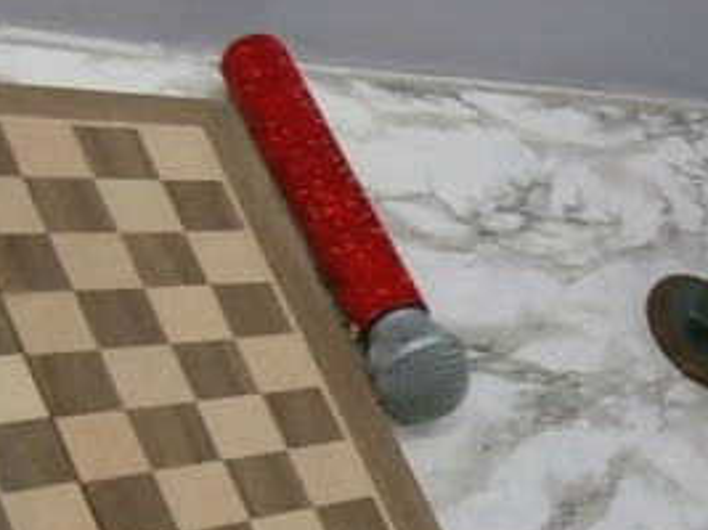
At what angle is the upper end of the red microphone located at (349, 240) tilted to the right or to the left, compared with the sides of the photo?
29° left
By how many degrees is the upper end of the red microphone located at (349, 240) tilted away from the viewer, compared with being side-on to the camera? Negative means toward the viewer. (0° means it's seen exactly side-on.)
37
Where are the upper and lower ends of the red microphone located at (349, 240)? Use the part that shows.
(240, 39) and (444, 413)
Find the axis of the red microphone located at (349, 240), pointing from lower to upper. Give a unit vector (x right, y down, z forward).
x=-0.38, y=-0.73, z=0.58
